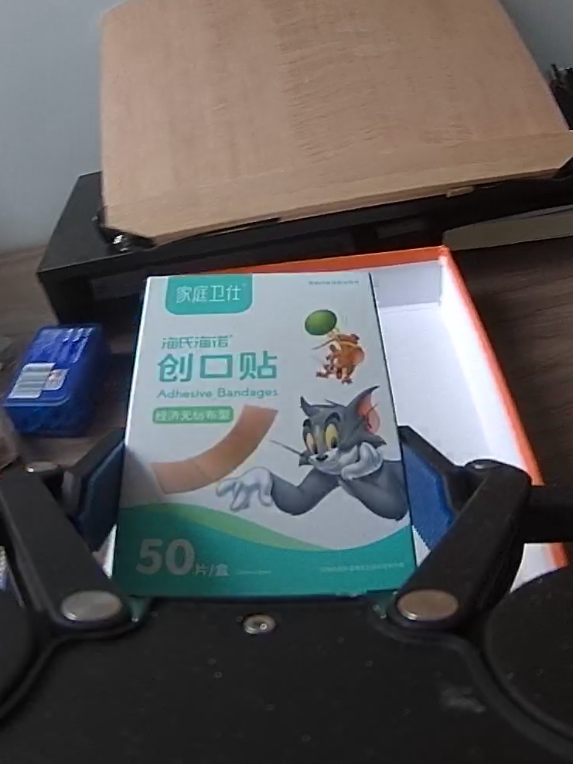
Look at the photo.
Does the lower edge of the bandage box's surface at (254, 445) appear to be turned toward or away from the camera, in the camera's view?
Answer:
Toward the camera.
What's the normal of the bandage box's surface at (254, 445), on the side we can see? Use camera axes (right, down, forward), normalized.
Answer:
x=0.02, y=-0.57, z=-0.82
